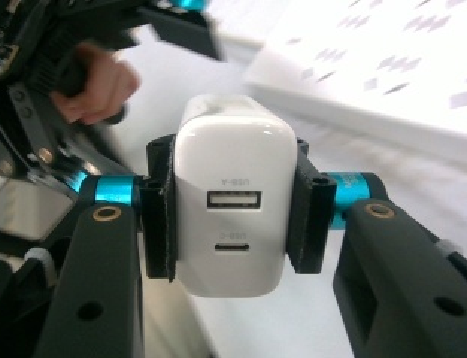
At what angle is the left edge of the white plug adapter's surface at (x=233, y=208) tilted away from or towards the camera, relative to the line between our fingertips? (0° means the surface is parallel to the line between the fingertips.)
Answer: 3 deg away.
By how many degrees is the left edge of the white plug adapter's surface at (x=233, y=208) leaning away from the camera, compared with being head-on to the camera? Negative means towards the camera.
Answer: -3
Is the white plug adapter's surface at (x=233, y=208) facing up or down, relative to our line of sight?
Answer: Down.
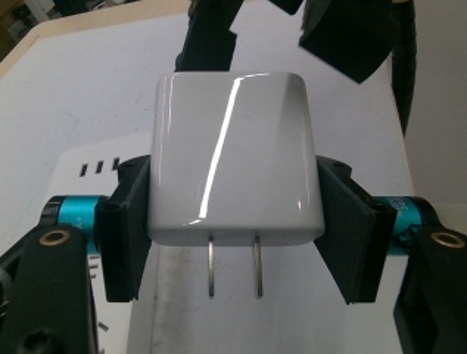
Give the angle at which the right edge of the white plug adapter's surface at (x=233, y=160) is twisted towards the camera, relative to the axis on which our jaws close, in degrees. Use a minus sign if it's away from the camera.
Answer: 3
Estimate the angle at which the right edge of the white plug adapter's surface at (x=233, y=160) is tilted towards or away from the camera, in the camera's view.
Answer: 2 deg away.
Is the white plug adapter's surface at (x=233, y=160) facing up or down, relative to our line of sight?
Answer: Up.
